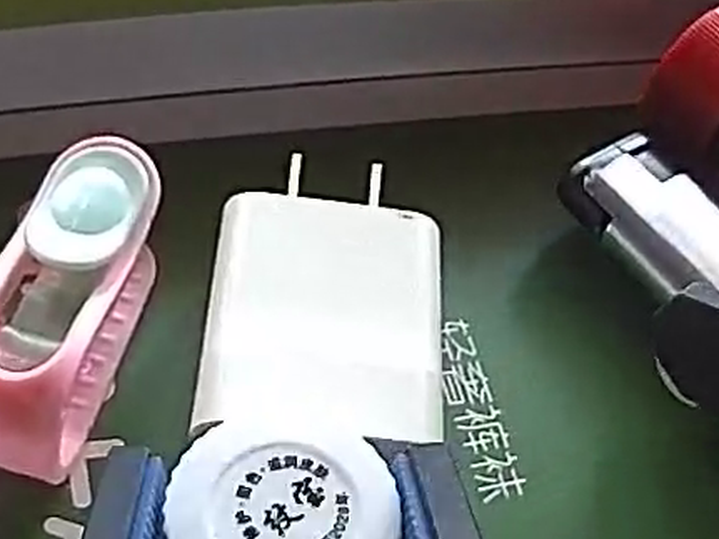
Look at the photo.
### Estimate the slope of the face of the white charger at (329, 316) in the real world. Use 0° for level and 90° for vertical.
2°

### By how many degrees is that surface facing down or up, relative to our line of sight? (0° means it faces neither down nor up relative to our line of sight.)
36° up

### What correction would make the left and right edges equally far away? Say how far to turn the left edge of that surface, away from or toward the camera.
turn it 11° away from the camera

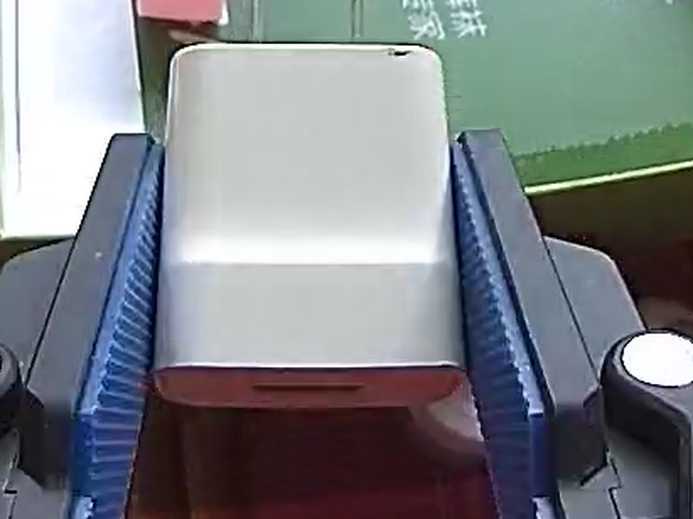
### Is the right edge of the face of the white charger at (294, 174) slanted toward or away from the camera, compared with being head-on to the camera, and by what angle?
2° toward the camera

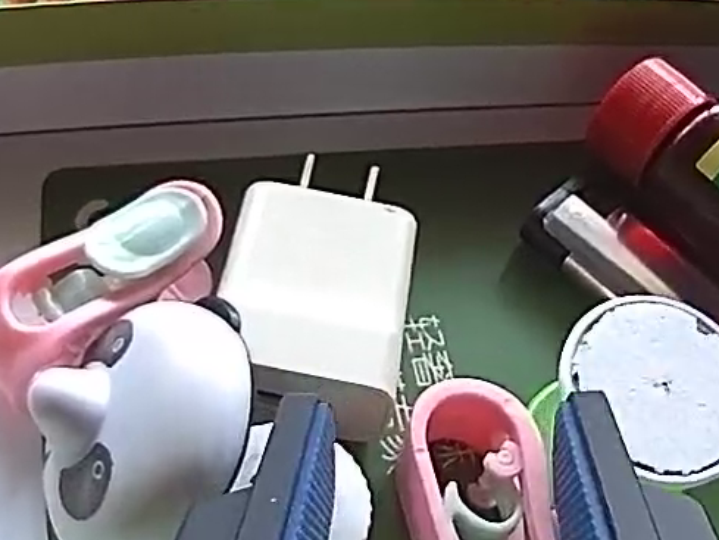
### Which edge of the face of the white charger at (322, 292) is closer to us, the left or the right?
the left edge

